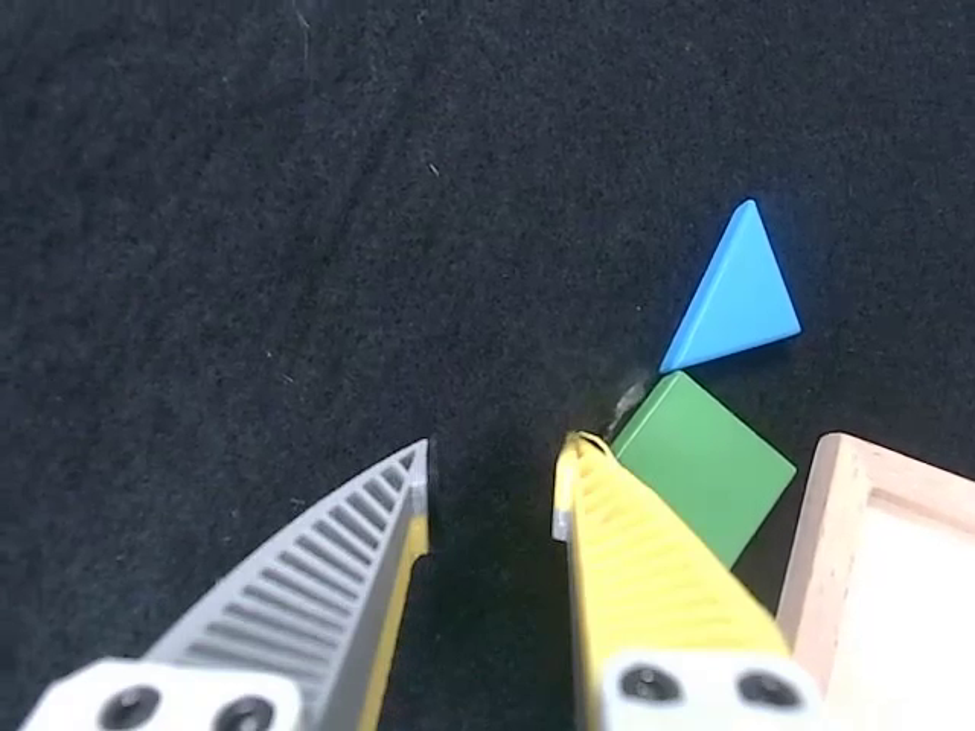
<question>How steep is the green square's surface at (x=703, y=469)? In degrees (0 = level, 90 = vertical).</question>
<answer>1 degree.</answer>
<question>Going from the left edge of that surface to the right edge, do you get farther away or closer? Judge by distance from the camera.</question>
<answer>Farther away.</answer>
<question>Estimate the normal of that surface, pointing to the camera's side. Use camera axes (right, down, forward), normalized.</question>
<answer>x=0.14, y=-0.14, z=-0.98</answer>
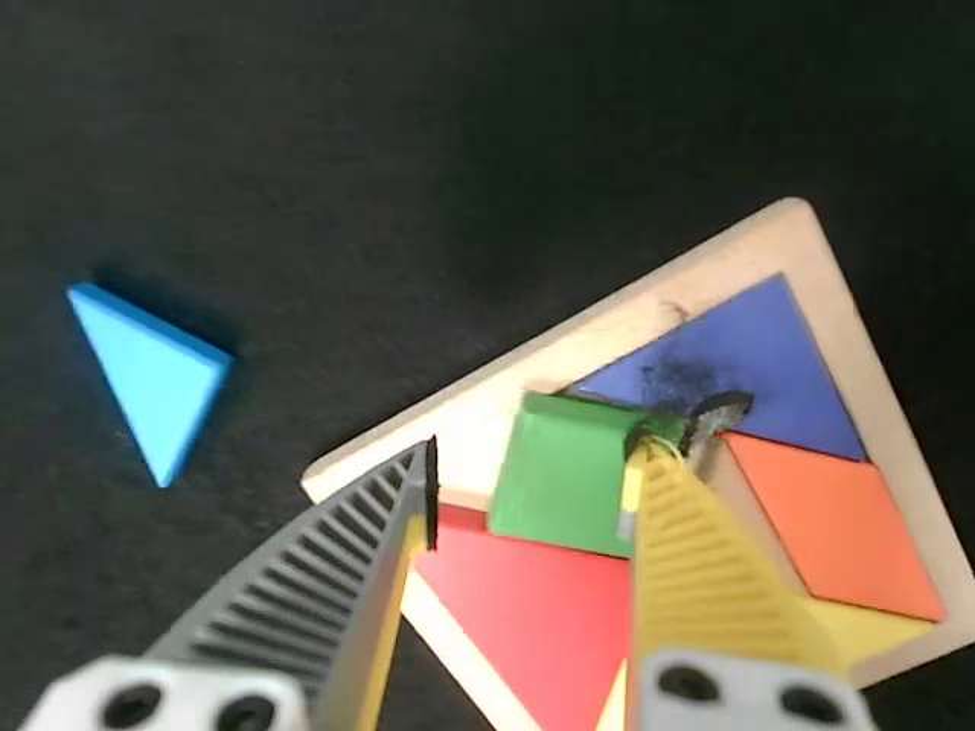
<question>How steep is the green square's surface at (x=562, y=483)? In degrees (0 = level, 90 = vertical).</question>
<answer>2 degrees.</answer>
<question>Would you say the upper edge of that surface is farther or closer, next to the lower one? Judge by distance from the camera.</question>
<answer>Closer.</answer>
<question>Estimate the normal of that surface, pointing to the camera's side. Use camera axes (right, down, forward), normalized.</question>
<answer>x=0.01, y=0.40, z=-0.92</answer>
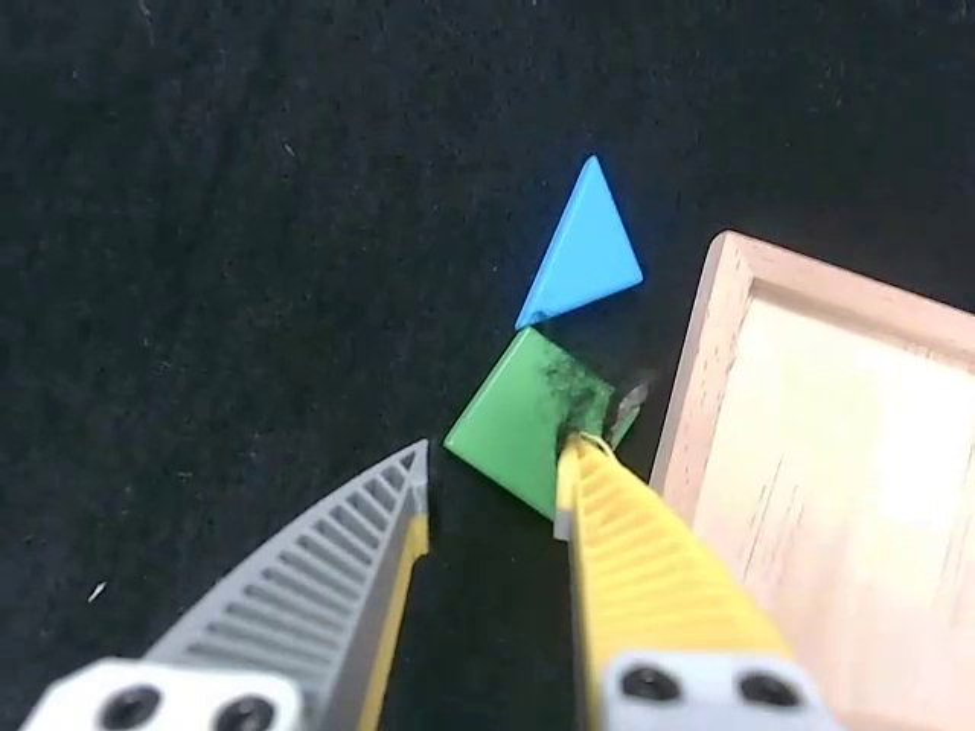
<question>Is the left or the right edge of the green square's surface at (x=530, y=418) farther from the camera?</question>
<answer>The right edge.</answer>
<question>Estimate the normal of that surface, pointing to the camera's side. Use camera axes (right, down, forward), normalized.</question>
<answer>x=0.14, y=-0.04, z=-0.99</answer>
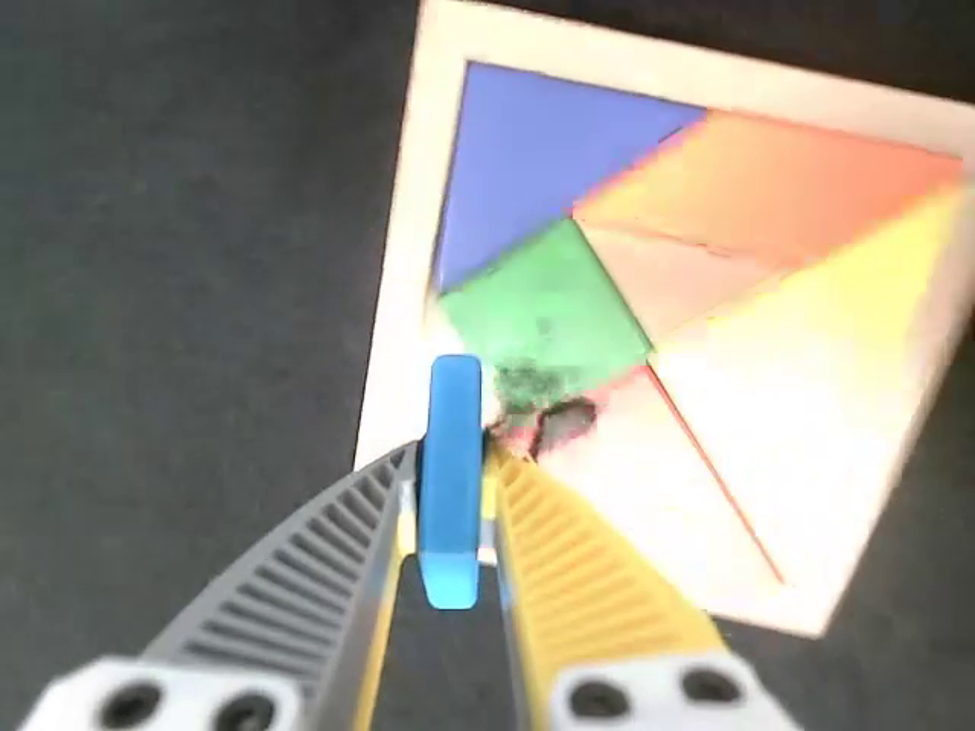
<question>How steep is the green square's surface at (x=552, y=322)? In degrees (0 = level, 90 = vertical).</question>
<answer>1 degree.</answer>
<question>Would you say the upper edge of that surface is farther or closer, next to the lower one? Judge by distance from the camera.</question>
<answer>Closer.</answer>
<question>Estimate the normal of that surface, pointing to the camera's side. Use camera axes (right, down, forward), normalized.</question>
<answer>x=-0.11, y=0.35, z=-0.93</answer>
